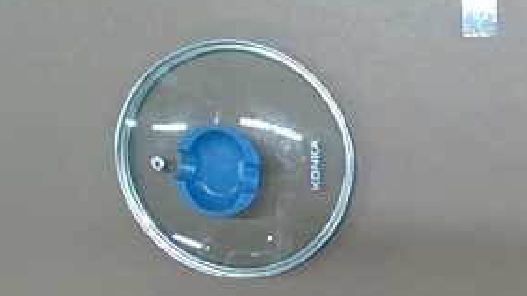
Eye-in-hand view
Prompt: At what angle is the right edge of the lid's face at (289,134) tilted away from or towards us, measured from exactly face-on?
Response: 11° towards us

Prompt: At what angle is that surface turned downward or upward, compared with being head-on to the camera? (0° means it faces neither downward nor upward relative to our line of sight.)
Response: 3° downward

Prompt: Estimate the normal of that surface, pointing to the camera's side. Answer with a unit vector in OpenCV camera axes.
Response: [-0.23, 0.07, -0.97]

